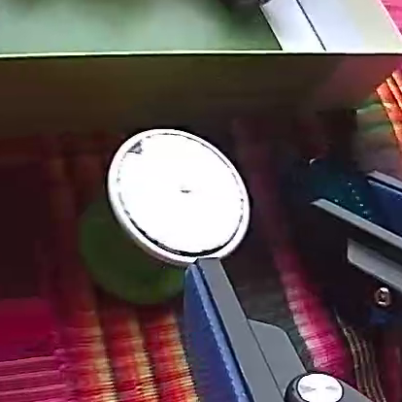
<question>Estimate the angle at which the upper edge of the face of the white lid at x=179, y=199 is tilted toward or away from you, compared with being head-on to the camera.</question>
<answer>29 deg away</answer>
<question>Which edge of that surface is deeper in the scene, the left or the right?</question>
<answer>right</answer>
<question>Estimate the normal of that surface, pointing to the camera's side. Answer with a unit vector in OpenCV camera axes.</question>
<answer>[0.42, -0.44, -0.79]</answer>
